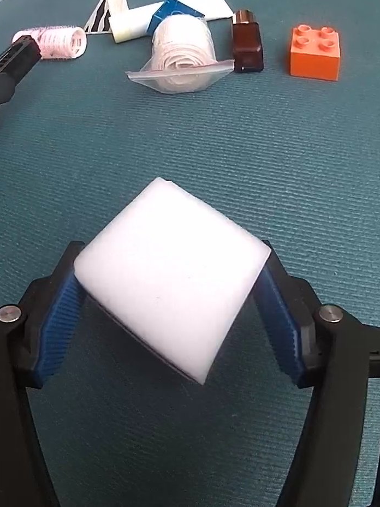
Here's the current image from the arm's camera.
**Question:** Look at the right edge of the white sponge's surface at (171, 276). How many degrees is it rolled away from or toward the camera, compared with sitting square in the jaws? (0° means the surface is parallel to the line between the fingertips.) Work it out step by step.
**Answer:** Normal (right, down, forward): [0.04, -0.36, -0.93]
Line between the fingertips: [1.00, -0.01, 0.07]
Result: 1 degree toward

